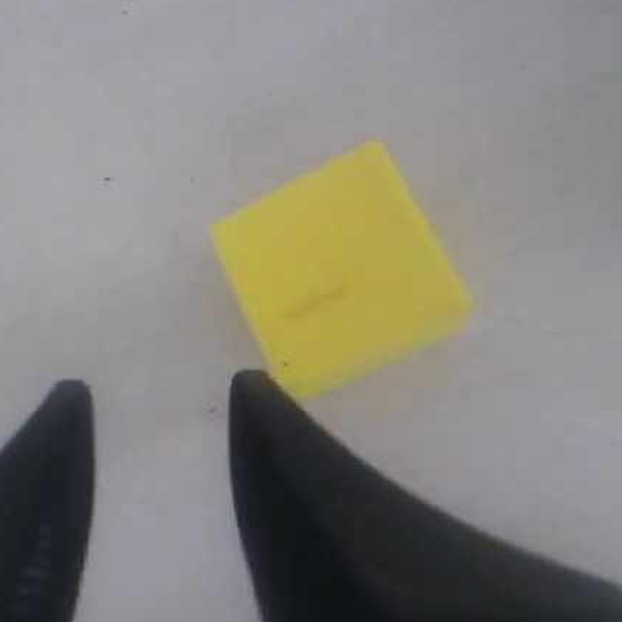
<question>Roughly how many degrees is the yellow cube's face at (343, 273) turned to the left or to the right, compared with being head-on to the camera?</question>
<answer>3 deg left</answer>
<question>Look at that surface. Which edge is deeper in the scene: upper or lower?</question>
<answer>upper</answer>
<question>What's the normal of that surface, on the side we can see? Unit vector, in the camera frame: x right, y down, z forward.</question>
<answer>(-0.09, -0.21, -0.97)</answer>
